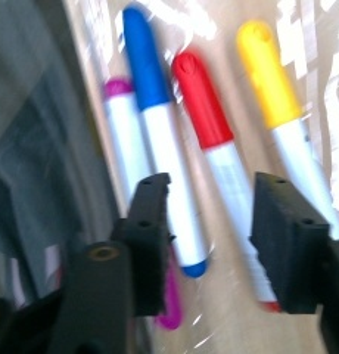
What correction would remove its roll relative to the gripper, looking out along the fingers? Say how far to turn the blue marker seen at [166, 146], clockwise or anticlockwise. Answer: Turn it 15 degrees clockwise
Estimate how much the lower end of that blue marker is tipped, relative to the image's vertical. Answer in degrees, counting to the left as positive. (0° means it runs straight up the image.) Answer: -15
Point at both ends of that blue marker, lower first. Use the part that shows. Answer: [200, 276] and [130, 6]
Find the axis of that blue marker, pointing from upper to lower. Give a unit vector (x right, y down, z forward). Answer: x=0.25, y=0.96, z=0.15
